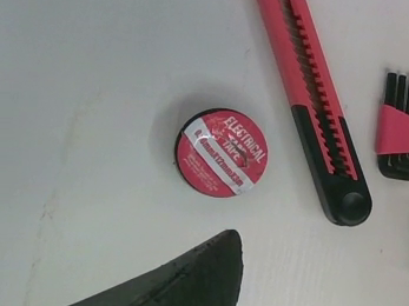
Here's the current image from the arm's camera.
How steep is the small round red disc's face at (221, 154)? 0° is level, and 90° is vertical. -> 1°
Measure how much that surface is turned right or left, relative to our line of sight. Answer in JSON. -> {"direction": "right", "degrees": 9}
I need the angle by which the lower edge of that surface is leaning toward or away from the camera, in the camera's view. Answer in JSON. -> {"direction": "toward", "degrees": 3}
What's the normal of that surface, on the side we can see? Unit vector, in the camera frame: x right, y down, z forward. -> [0.13, -0.05, -0.99]
